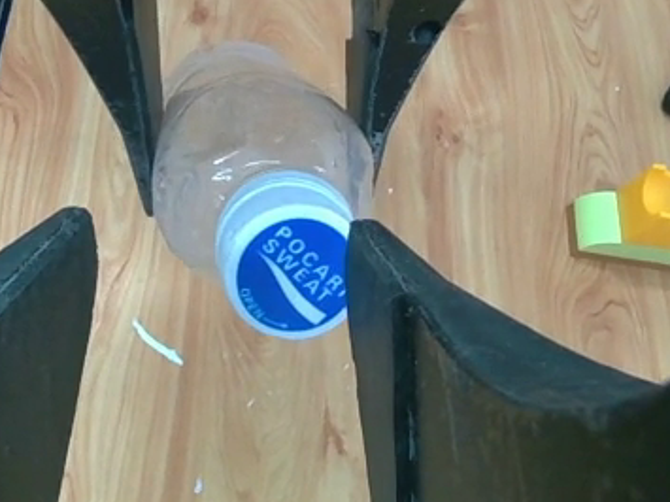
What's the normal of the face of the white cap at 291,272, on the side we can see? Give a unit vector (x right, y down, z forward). [0.17, 0.39, -0.90]
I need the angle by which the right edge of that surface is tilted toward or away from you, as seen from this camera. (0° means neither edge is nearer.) 8° away from me.
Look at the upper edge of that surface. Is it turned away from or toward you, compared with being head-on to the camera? Toward me.
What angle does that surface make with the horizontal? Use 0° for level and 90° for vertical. 43°.
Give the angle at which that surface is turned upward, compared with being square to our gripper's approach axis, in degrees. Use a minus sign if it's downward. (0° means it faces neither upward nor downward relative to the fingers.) 35
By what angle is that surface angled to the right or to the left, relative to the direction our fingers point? 6° to the right.
